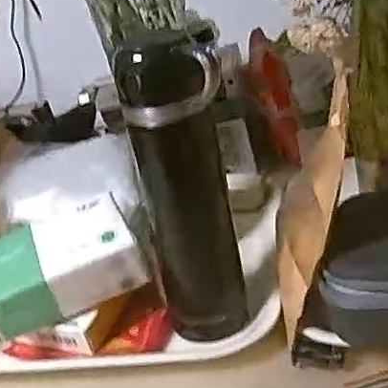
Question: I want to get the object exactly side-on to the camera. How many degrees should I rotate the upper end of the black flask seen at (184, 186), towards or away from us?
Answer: turn it 28 degrees away from us

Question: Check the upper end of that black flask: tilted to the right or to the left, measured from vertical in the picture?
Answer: to the left

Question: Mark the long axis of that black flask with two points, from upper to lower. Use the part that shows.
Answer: (153, 32) and (213, 341)

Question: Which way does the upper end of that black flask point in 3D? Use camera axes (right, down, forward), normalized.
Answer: [-0.16, -0.87, -0.47]

